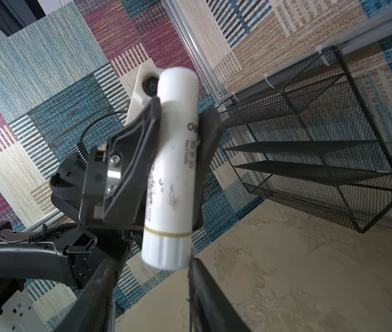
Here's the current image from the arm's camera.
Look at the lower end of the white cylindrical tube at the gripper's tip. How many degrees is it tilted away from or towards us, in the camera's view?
Towards by 7 degrees
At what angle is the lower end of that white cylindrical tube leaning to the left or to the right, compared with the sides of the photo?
Left by 5 degrees
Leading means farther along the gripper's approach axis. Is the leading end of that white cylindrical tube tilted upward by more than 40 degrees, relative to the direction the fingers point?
Yes
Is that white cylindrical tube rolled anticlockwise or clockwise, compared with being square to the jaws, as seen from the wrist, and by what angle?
Clockwise by 8 degrees
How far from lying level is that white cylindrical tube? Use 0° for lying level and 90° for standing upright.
49 degrees
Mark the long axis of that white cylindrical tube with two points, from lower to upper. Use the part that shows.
(165, 269) and (183, 67)
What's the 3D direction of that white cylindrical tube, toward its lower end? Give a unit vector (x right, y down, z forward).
(-0.08, 0.99, -0.11)
